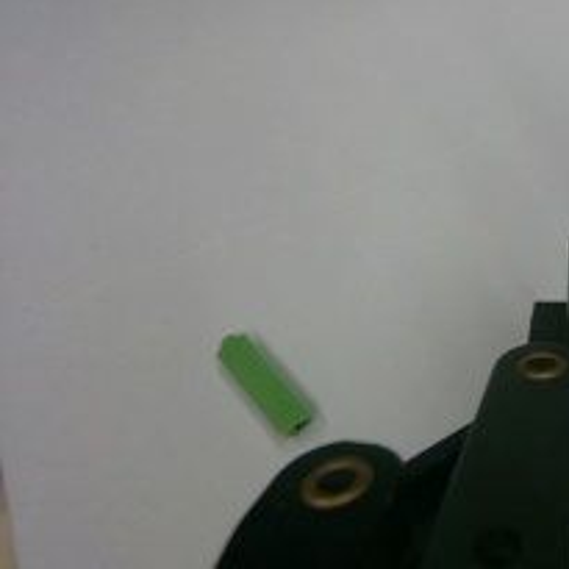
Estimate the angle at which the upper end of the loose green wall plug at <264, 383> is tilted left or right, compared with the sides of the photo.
Left by 39 degrees.

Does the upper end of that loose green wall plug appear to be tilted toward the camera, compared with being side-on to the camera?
No.

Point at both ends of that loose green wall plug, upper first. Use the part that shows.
<226, 337> and <301, 429>

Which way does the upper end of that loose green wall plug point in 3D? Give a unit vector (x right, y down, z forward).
x=-0.54, y=-0.68, z=0.50

